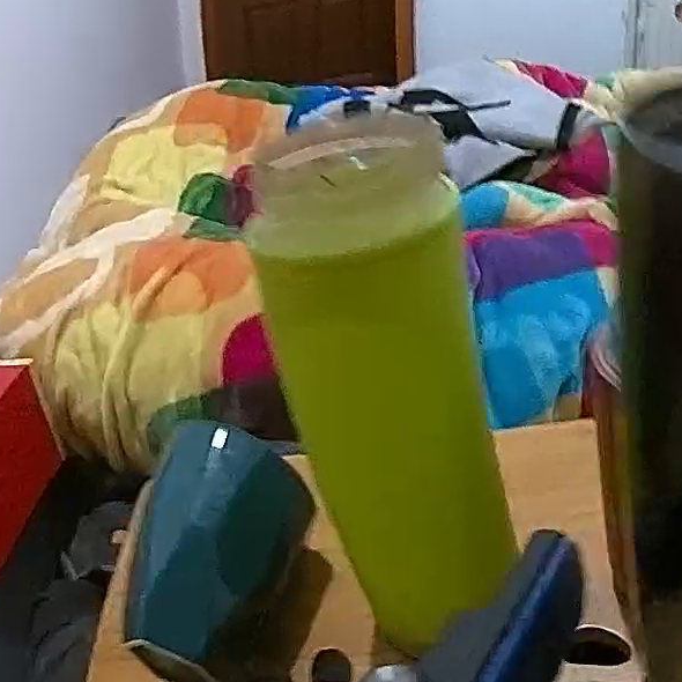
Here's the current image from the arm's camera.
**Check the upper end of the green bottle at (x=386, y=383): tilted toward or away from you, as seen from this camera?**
Toward.

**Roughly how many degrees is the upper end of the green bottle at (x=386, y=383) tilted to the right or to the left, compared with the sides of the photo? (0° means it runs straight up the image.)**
Left by 13 deg.

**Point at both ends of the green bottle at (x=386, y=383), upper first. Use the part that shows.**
(x=346, y=120) and (x=463, y=637)

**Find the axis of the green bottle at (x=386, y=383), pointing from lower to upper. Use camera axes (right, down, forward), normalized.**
[-0.22, -0.87, -0.45]

